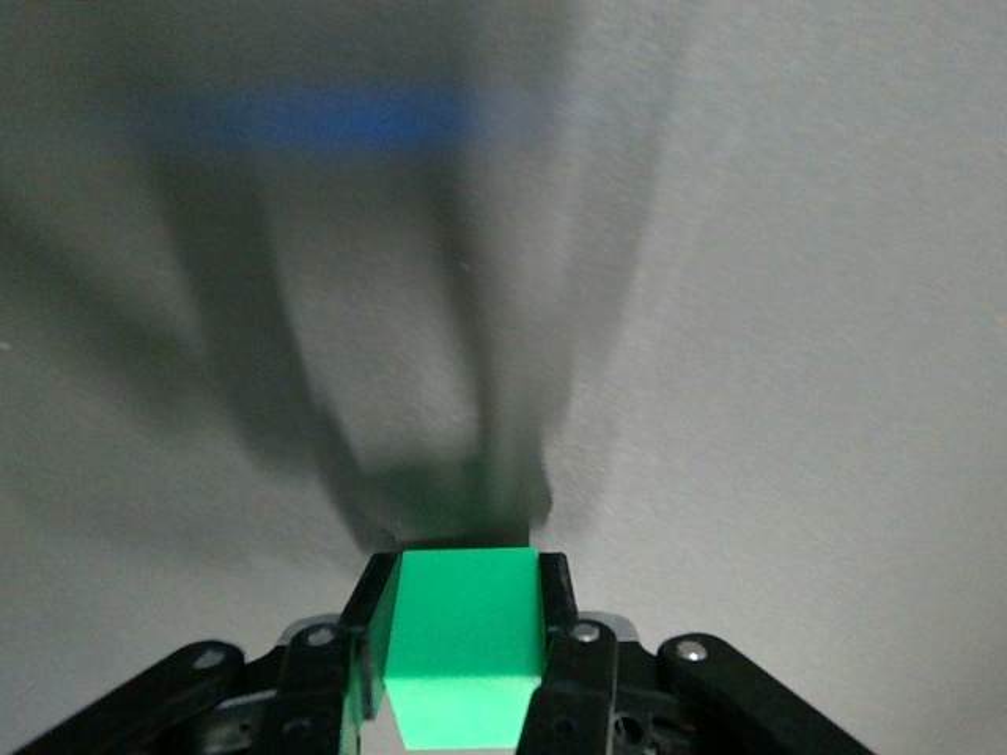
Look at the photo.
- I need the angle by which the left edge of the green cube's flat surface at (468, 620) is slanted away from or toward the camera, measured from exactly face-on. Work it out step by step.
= Normal (right, down, forward): (0.00, -0.77, -0.64)
Result: away by 3 deg
